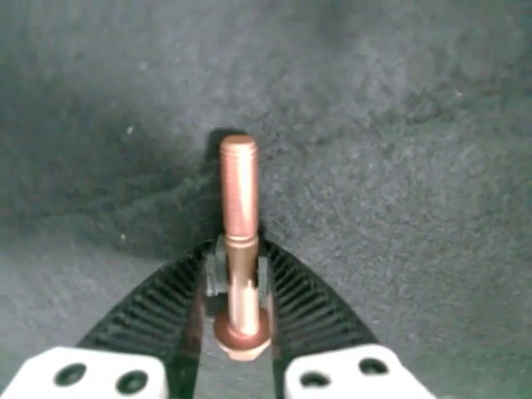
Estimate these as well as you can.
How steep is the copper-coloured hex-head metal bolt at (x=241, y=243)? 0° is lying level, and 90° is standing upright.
8 degrees

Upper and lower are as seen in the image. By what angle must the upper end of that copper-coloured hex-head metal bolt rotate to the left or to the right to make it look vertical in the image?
turn it right by 1 degree

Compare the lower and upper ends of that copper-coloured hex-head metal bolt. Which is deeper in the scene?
lower

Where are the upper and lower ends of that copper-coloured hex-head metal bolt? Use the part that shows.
(x=240, y=134) and (x=243, y=360)

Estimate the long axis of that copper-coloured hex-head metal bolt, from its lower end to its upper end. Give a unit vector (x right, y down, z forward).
[0.01, -0.93, -0.38]

